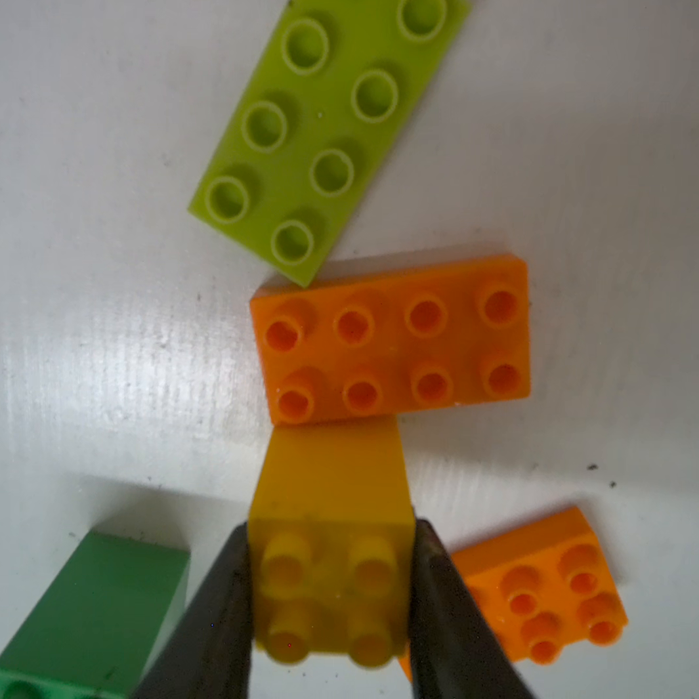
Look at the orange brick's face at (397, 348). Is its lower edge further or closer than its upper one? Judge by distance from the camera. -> further
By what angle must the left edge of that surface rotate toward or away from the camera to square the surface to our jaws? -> turn it 1° toward the camera
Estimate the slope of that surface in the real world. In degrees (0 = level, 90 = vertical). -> 2°
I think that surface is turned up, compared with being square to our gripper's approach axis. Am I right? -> yes
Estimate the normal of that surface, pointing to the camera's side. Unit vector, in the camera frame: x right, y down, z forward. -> [0.06, 0.31, -0.95]
